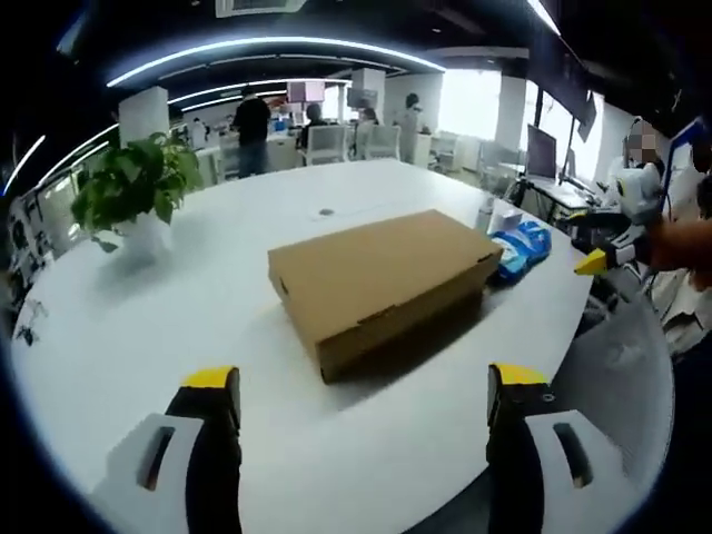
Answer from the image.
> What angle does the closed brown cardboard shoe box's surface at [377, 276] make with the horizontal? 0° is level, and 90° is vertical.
2 deg
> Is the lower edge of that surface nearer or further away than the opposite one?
nearer
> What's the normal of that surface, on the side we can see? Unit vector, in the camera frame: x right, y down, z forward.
(0.01, -0.79, -0.61)
